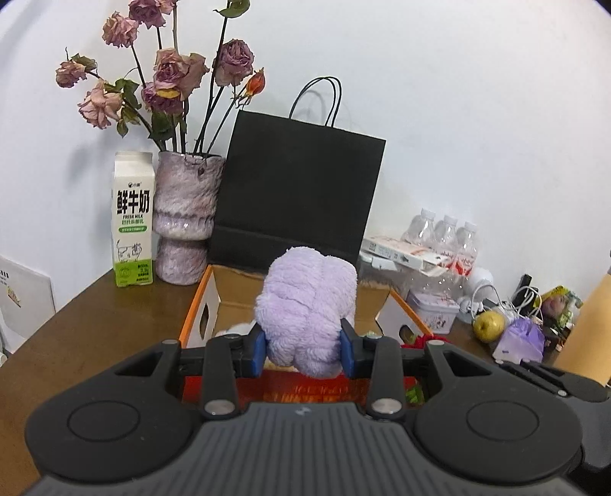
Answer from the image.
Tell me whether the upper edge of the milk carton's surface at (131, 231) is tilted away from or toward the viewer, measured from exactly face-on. Toward
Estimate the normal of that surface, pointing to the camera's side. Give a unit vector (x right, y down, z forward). [0.63, 0.34, -0.69]
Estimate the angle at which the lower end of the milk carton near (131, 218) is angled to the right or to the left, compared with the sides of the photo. 0 degrees
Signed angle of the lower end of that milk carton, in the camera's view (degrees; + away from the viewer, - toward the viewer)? 14
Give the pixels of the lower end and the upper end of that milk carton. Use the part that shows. (134, 285) and (135, 151)
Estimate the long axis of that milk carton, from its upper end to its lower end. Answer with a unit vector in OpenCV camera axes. [-0.16, 0.95, 0.28]
